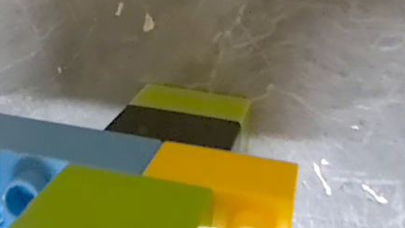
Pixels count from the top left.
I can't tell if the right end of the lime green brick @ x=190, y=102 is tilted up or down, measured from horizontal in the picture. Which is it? down
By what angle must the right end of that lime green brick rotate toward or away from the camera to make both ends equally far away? turn it away from the camera by 12 deg
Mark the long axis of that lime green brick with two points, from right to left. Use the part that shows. x=249, y=111 and x=132, y=92
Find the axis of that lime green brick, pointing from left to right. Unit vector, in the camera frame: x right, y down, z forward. [0.97, 0.15, -0.19]
